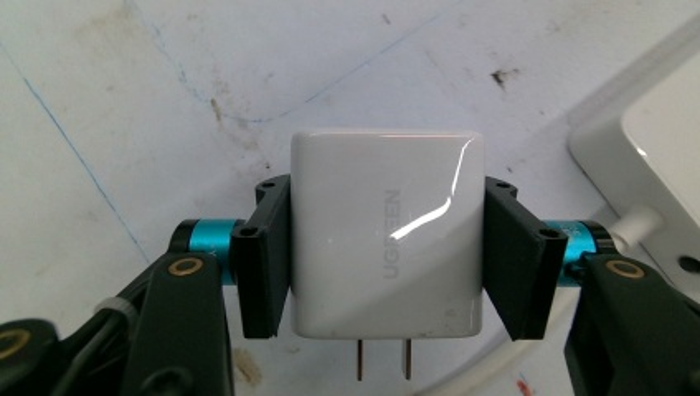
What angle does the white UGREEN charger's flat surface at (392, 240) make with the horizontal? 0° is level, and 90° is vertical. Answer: 10°
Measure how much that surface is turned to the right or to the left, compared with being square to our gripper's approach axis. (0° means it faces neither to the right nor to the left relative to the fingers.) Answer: 0°
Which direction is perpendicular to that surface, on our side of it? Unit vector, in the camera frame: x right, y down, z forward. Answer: (-0.01, 0.02, -1.00)
